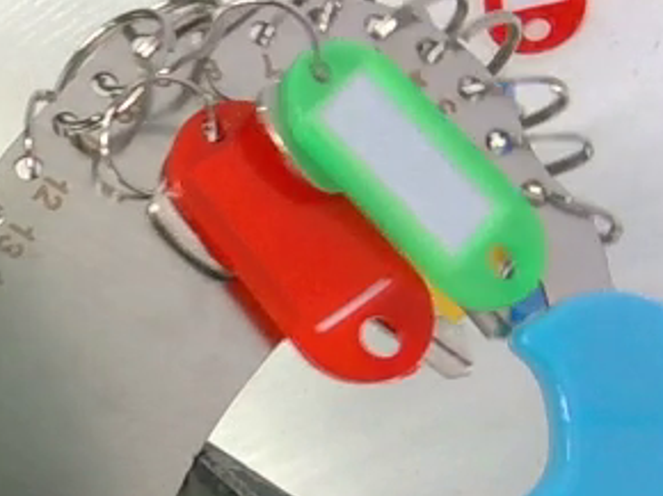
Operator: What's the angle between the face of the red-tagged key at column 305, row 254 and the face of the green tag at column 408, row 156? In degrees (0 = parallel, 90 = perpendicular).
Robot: 7 degrees
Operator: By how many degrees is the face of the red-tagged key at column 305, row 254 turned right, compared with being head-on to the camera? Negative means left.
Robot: 14
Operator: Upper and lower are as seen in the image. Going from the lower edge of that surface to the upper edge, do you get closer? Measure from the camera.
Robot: no
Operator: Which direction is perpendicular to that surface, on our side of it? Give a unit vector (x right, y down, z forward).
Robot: [0.25, -0.25, -0.93]
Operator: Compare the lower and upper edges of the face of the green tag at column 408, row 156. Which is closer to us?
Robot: lower
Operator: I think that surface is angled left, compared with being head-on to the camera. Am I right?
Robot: no
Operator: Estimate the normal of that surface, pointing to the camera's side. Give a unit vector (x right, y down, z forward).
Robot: [0.35, -0.30, -0.89]
